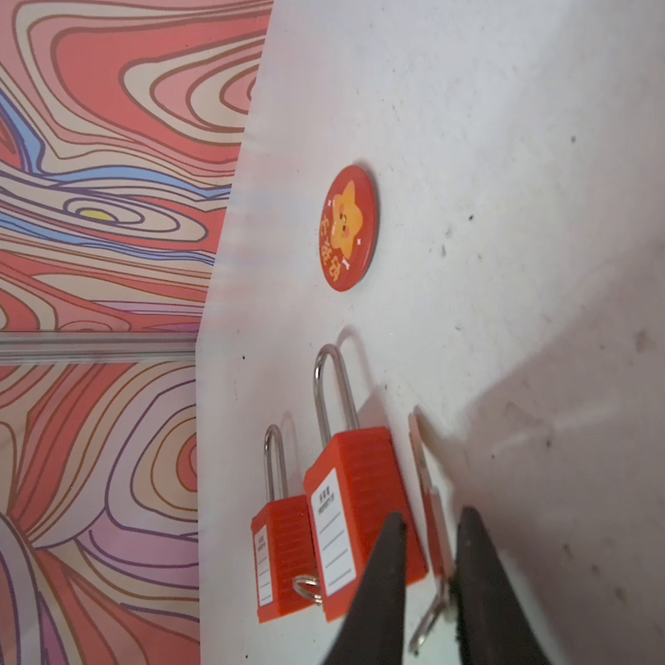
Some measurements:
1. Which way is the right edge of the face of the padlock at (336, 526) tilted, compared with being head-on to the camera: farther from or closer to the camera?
closer
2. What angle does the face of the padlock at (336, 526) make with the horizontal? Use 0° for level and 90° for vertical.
1°
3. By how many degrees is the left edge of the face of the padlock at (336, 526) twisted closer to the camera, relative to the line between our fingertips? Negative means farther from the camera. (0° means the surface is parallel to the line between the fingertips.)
-56
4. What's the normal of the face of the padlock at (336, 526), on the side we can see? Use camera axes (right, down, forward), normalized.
(-0.93, -0.02, -0.38)
